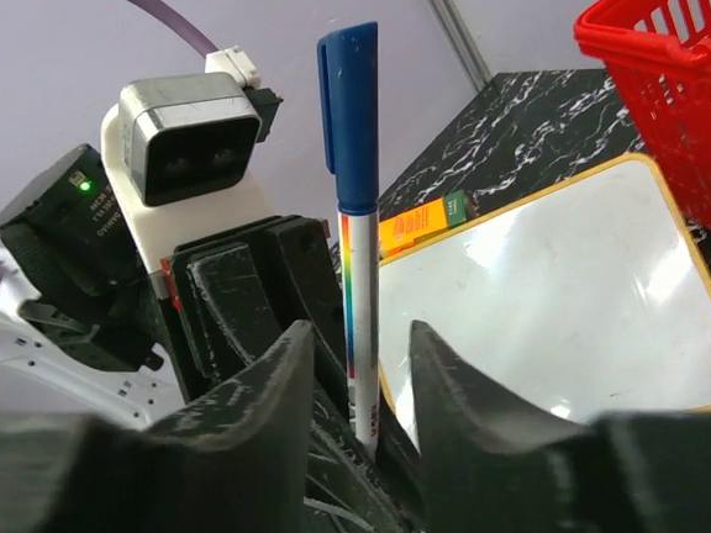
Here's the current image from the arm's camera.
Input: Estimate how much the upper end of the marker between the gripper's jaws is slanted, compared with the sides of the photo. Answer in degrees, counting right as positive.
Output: -3
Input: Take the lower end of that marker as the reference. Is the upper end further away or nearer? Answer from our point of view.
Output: nearer
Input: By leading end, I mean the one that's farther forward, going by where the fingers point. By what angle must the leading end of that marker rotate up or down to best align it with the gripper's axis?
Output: turn it 72 deg down
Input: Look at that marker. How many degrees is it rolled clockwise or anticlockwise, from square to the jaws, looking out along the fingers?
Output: 1 deg anticlockwise
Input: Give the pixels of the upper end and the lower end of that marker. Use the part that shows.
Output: (x=348, y=23) and (x=368, y=457)
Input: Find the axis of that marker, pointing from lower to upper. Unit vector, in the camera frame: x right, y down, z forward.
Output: x=-0.04, y=-0.86, z=-0.52
